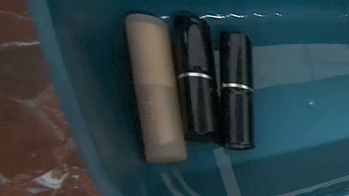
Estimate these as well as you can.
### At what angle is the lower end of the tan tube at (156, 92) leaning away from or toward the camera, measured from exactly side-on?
19 degrees toward the camera

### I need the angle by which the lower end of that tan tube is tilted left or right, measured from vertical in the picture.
8 degrees right

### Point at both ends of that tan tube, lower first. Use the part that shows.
(166, 162) and (146, 14)

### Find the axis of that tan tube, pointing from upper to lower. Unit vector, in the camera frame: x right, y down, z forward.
x=0.04, y=0.95, z=-0.31

